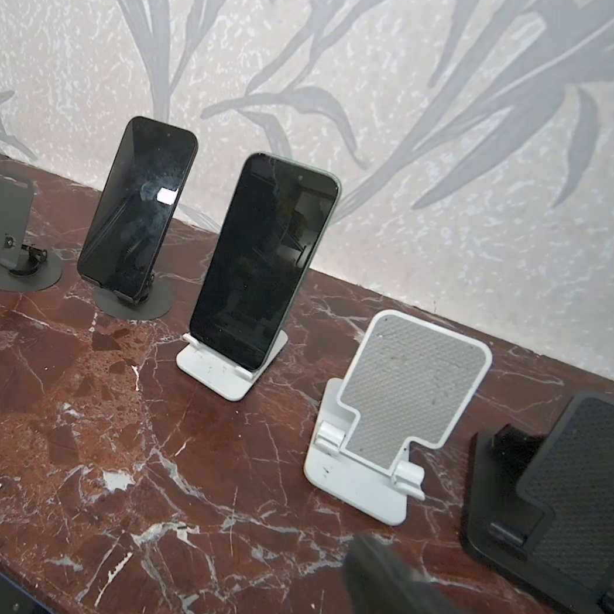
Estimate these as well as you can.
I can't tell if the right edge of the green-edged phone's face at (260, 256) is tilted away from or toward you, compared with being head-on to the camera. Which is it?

toward

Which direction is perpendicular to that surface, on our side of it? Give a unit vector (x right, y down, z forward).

[-0.20, 0.16, -0.97]

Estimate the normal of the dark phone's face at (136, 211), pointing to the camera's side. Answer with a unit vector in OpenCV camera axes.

[0.04, -0.04, -1.00]

